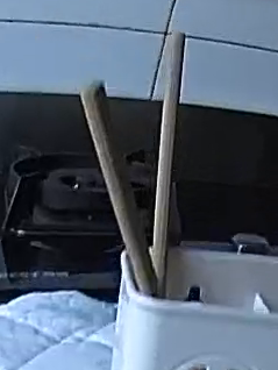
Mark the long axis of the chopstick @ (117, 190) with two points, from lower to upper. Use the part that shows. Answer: (150, 298) and (87, 83)
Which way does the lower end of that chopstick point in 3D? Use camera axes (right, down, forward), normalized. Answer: [0.24, 0.83, 0.49]
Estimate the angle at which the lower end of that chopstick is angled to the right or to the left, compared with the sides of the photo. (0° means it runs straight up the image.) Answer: to the right by 16°
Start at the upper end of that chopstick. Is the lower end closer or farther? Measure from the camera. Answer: farther
